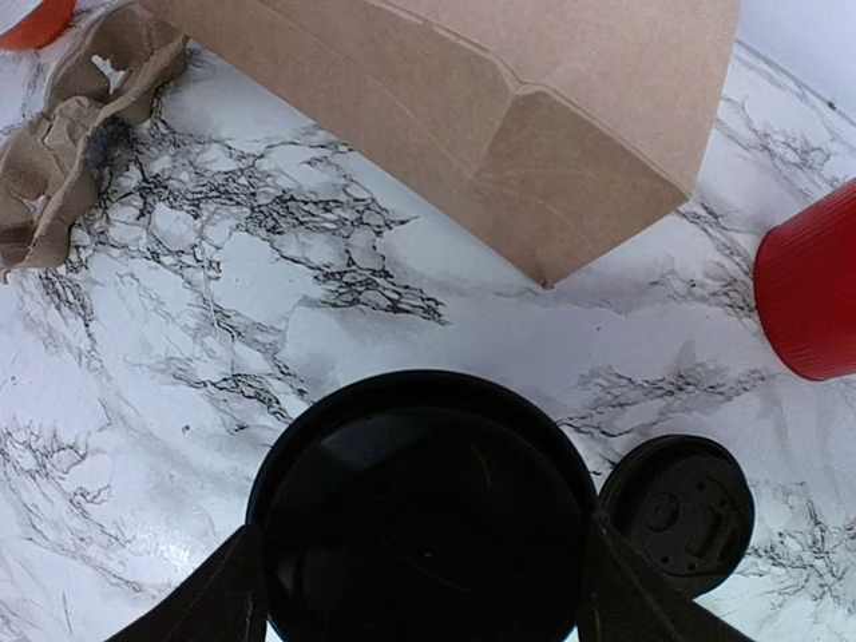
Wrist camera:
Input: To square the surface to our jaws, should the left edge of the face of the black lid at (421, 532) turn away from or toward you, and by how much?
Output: Turn it toward me by 3°
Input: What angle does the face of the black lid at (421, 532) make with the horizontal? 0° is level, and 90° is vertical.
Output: 4°
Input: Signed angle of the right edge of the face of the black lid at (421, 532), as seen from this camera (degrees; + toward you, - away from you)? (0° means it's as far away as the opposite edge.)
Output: 2
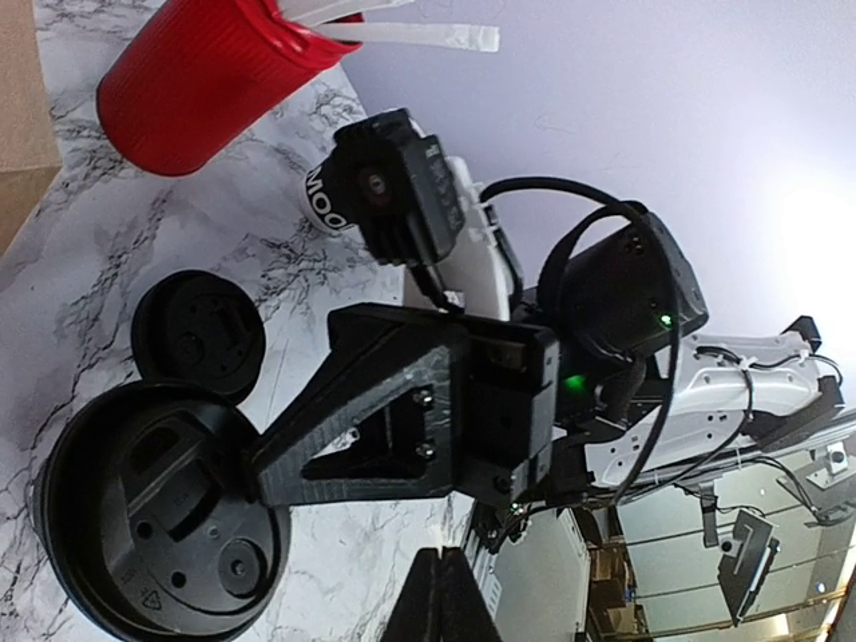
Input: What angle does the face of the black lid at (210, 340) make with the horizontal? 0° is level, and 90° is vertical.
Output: 1°
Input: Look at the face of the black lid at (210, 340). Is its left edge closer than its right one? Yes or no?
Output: Yes
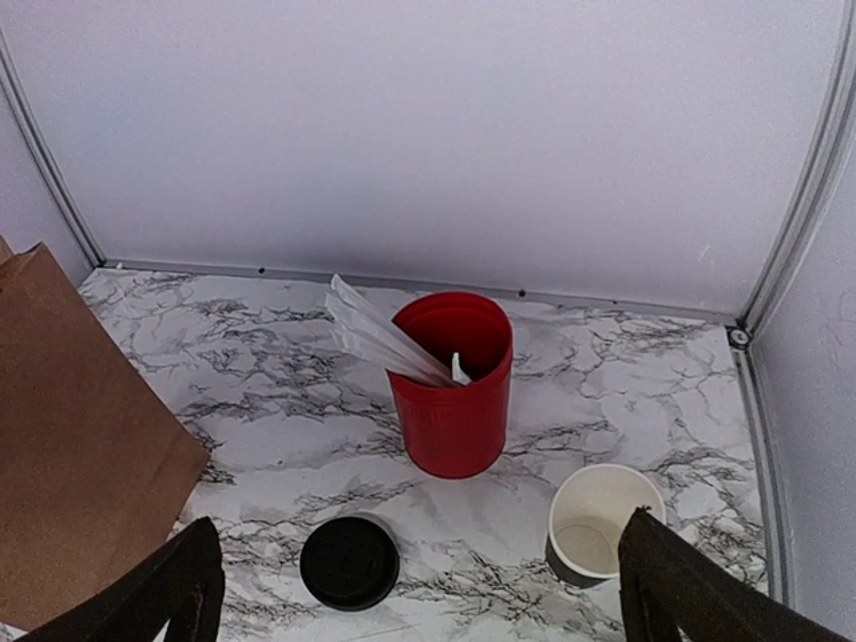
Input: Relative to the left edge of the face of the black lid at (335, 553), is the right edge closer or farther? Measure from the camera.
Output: Closer
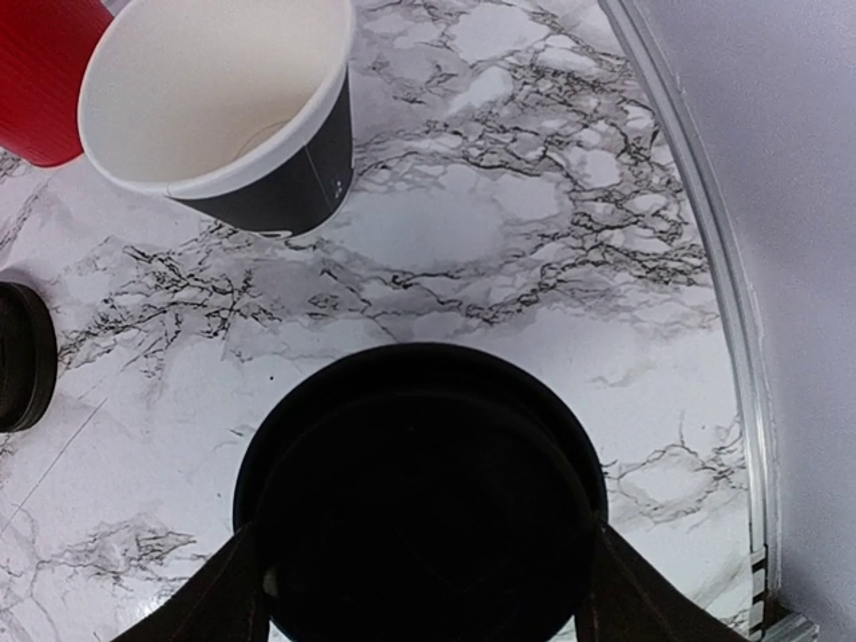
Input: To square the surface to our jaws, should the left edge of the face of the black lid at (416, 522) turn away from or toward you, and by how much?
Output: Turn it toward me by 2°
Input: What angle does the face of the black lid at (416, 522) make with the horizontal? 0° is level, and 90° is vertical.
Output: 4°
